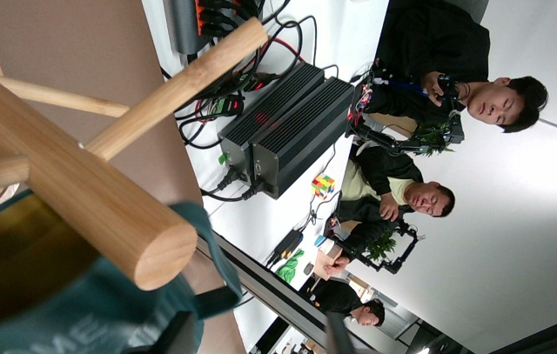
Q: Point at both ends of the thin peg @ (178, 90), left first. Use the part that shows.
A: (92, 155) and (264, 28)
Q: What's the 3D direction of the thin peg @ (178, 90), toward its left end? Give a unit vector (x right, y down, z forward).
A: (-0.79, 0.60, -0.10)
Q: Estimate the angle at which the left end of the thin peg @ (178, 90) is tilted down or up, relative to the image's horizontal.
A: Down by 36 deg
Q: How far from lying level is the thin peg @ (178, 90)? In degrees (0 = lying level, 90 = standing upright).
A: 19 deg
